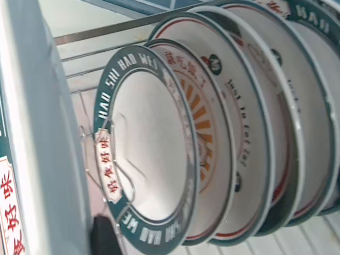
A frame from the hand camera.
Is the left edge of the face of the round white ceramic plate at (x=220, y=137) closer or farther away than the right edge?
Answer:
farther away
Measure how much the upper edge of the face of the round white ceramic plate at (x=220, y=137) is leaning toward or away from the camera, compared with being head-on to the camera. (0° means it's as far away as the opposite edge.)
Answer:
4 degrees toward
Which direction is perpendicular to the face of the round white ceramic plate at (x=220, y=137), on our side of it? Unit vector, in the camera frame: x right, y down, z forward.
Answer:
(-0.68, 0.03, -0.73)
